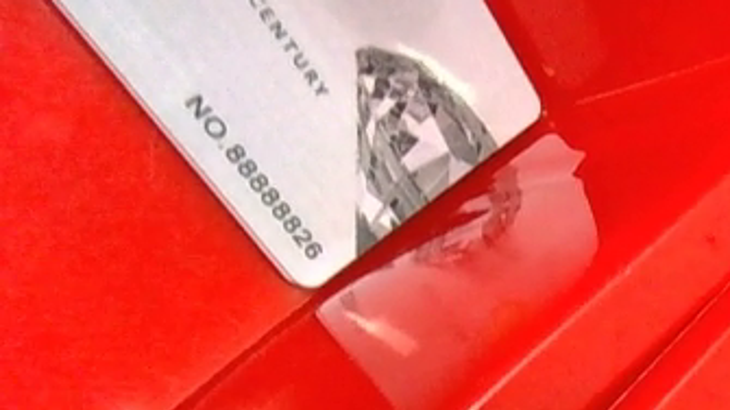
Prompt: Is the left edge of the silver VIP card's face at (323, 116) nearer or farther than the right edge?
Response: Nearer

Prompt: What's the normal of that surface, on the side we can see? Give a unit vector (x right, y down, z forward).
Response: [0.38, -0.04, -0.92]

